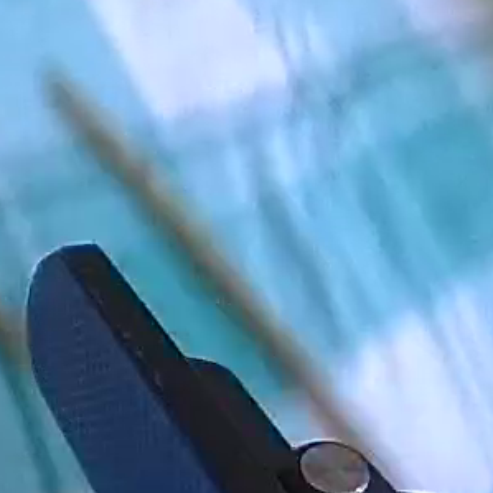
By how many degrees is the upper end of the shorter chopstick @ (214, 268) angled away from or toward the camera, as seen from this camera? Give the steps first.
Ends: upper (45, 76); lower (371, 464)
Axis, lower to upper (right, down, forward): [-0.67, -0.74, -0.05]
Result: Toward by 3°
